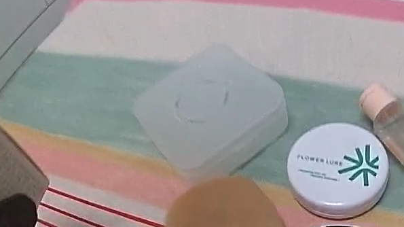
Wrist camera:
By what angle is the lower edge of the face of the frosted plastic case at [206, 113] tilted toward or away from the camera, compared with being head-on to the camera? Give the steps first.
Normal (right, down, forward): (-0.29, -0.61, -0.74)
Result: toward the camera by 39 deg
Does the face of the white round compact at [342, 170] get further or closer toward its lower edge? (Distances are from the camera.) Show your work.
Normal (right, down, forward): (-0.29, -0.62, -0.73)
Result: closer
